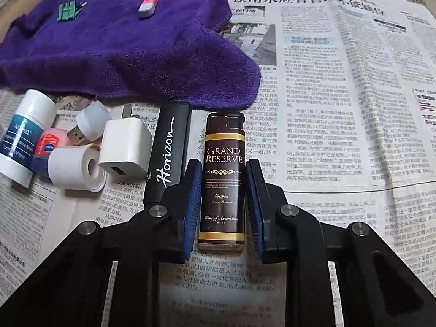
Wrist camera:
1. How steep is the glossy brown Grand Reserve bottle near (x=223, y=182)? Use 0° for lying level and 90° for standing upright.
4 deg
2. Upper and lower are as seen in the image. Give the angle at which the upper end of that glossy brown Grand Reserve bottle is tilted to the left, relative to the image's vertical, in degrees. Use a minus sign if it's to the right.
-3
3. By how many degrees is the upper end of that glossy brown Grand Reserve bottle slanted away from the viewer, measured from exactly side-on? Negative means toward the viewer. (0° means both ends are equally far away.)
14
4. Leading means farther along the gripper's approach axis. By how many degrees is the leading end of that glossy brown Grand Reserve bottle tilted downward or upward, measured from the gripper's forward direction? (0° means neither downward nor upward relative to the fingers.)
44 deg up
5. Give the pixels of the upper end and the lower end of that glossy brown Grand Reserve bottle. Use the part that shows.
(x=227, y=111) and (x=219, y=251)
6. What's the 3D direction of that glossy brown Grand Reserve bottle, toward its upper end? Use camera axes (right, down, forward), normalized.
(0.06, -0.95, 0.30)
